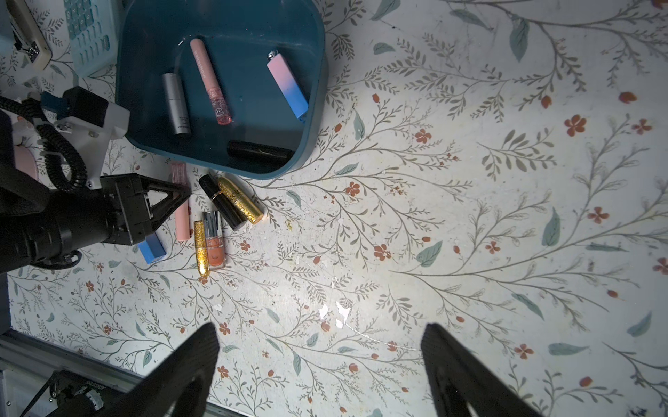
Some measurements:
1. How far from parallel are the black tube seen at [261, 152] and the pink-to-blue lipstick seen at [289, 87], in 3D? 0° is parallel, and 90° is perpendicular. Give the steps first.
Ends: right [293, 157]; left [227, 148]
Axis, left to right (right, down, forward): [0.97, 0.17, -0.20]
Other ends: upper [270, 52]; lower [306, 119]
Other axis, lower to upper: [-0.50, -0.86, -0.08]
Result: 52°.
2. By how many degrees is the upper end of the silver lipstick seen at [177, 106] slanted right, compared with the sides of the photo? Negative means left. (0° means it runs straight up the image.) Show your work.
Ends: upper [169, 72]; lower [183, 137]
Result: -12
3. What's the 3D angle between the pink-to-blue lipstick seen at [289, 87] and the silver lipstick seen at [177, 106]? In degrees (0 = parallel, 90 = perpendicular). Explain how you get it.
Ends: upper [270, 52]; lower [306, 119]
Axis, lower to upper (right, down, forward): [-0.50, -0.86, -0.08]
Other ends: upper [169, 72]; lower [183, 137]
Other axis, lower to upper: [-0.21, -0.98, -0.06]
Result: 18°.
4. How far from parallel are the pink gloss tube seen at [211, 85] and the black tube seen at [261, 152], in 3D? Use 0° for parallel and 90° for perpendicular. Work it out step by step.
Ends: upper [194, 38]; lower [226, 125]
Axis, lower to upper (right, down, forward): [-0.36, -0.93, -0.07]
Other ends: right [293, 157]; left [227, 148]
Other axis, left to right: [0.97, 0.17, -0.20]
Result: 60°.
